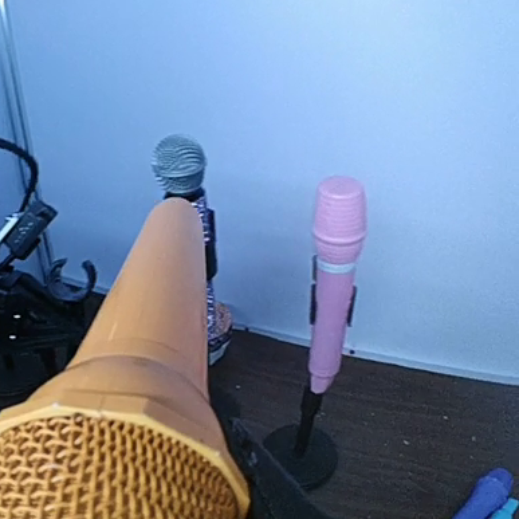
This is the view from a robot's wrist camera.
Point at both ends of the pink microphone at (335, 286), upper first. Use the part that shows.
(342, 177) and (319, 393)

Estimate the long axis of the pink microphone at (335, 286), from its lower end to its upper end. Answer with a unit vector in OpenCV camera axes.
(-0.03, -0.79, -0.61)

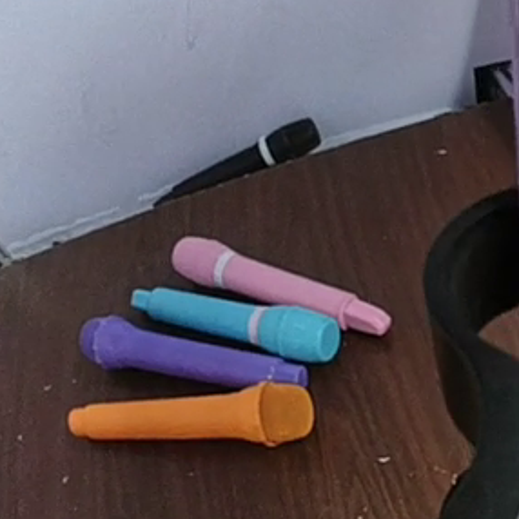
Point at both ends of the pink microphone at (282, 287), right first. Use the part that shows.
(391, 321) and (173, 250)

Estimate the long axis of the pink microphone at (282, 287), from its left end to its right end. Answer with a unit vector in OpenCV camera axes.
(0.80, 0.24, -0.55)

